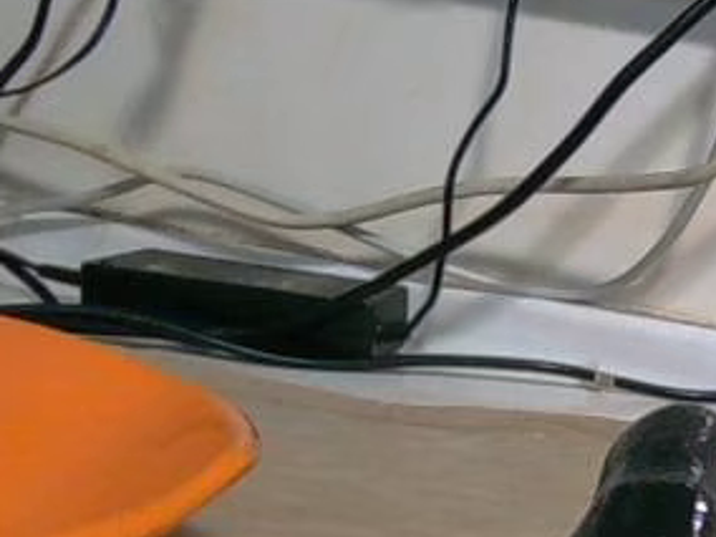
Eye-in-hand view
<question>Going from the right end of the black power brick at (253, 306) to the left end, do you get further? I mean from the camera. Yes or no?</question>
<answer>yes</answer>
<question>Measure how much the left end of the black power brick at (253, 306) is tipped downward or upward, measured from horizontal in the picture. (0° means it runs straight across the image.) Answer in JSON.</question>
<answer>{"direction": "up", "degrees": 13}</answer>
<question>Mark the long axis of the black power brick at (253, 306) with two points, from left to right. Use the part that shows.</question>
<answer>(82, 265) and (403, 341)</answer>
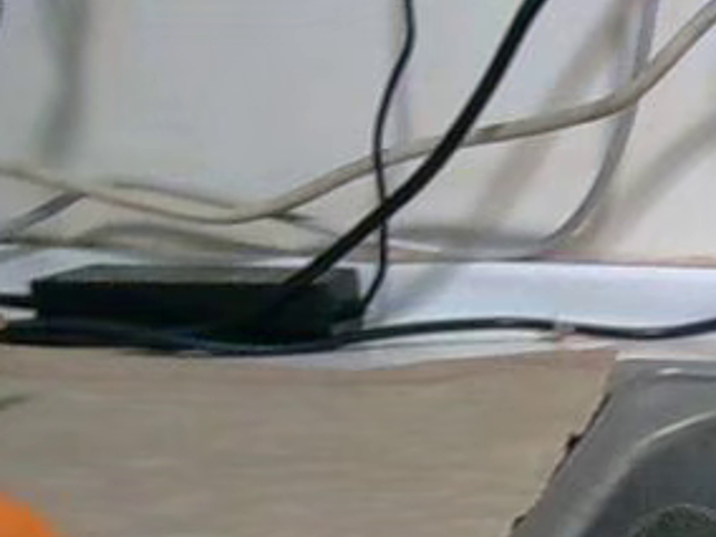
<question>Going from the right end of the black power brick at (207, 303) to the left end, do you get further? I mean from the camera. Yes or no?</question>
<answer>yes</answer>
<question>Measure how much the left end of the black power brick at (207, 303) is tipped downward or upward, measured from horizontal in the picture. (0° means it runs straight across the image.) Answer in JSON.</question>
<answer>{"direction": "up", "degrees": 6}</answer>
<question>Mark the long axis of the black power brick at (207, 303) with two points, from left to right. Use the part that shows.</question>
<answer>(30, 284) and (359, 319)</answer>
